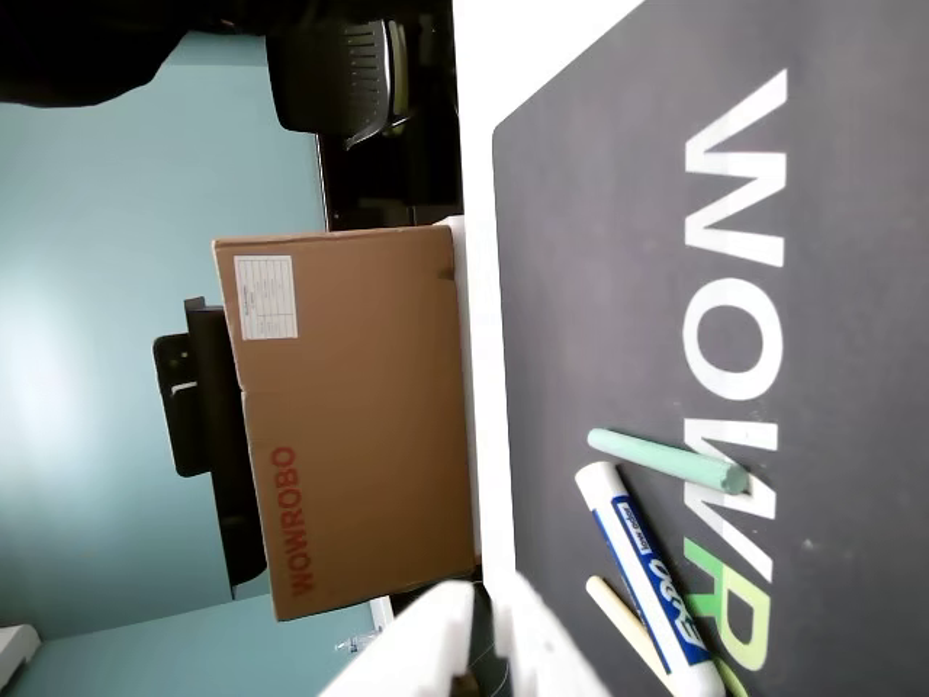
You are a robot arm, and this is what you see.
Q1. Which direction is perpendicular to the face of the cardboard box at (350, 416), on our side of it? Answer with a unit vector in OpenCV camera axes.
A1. x=0.26, y=0.20, z=-0.94

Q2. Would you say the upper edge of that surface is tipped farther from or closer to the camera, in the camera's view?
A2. Closer.

